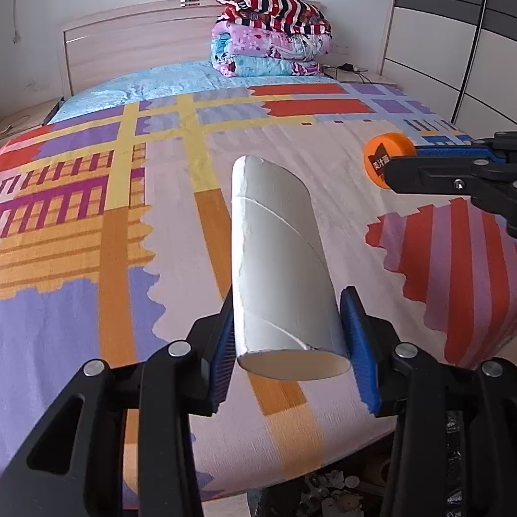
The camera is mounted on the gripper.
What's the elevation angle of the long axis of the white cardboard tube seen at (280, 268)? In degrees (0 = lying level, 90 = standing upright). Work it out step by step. Ends: upper (265, 152); lower (297, 383)
Axis, lower to upper (right, down, forward): [-0.07, -0.83, 0.56]
Up: [0.02, -0.62, -0.78]
Result: 5°
